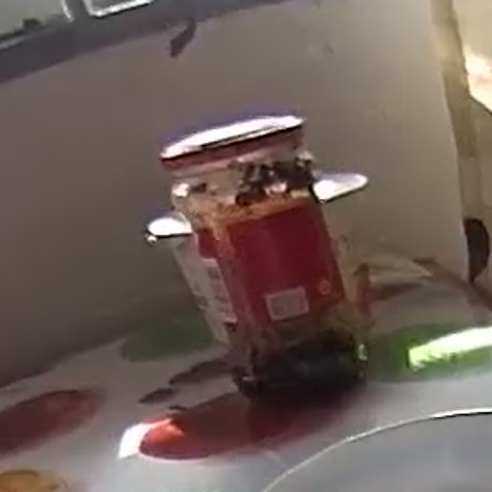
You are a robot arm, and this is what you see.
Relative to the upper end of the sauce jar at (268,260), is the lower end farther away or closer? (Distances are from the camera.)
Farther away.
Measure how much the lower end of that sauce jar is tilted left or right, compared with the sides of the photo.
Right by 19 deg.
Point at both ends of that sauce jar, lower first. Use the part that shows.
(313,396) and (220,126)
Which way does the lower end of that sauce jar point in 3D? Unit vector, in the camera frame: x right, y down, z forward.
x=0.30, y=0.94, z=0.18
